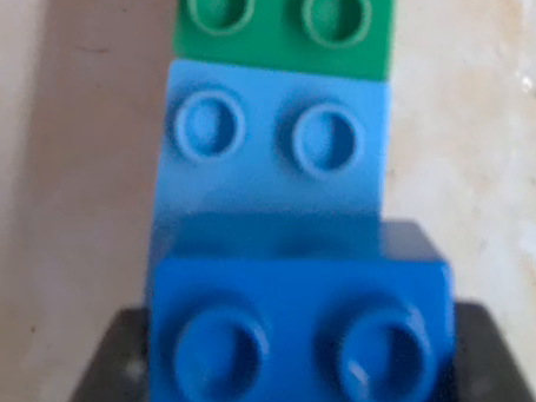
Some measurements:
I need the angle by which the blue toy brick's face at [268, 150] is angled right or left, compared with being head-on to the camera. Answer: left by 3°
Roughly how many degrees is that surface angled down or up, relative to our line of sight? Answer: down by 4°
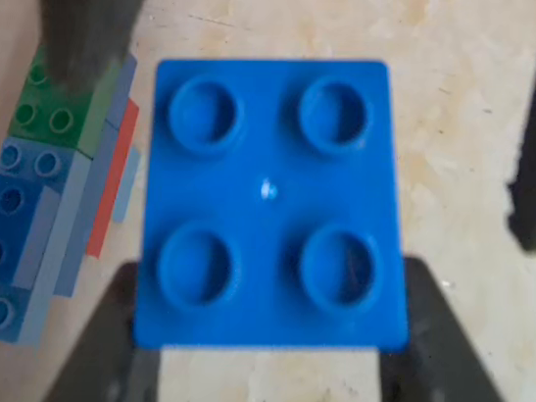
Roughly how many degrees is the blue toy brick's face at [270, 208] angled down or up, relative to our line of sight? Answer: up by 1°
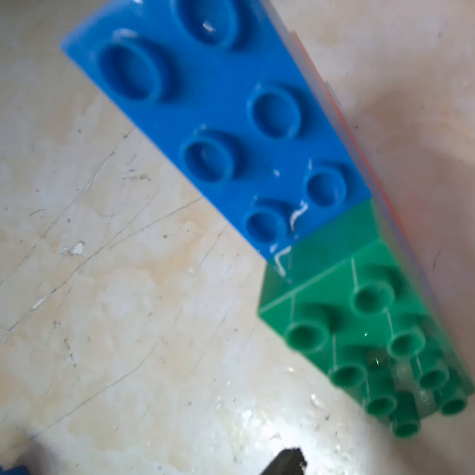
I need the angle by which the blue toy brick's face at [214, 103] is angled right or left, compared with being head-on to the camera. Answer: left by 13°
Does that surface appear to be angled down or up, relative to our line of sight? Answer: down
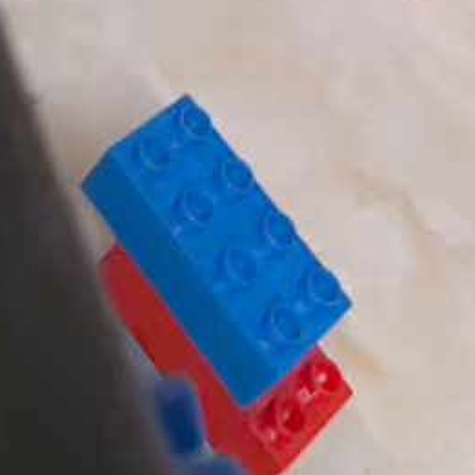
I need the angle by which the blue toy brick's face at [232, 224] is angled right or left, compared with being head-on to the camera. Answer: right by 29°
